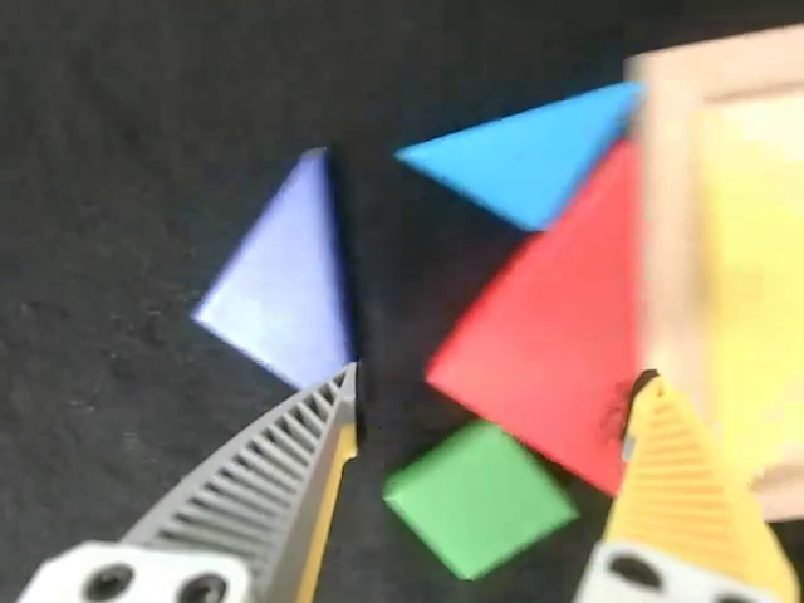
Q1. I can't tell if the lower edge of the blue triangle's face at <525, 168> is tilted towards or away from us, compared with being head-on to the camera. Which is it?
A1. Away from us.

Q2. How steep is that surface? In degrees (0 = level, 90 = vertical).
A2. 3°.

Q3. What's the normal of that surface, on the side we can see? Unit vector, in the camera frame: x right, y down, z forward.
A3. x=-0.04, y=0.44, z=-0.90

